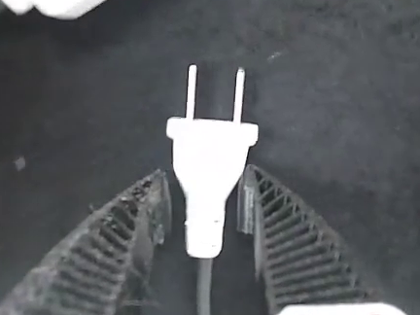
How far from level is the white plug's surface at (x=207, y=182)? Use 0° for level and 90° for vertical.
5 deg
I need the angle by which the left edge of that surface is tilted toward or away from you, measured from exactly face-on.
4 deg toward me
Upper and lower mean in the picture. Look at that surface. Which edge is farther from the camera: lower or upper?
the lower edge
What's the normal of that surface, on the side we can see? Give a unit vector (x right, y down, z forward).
x=0.07, y=0.28, z=-0.96
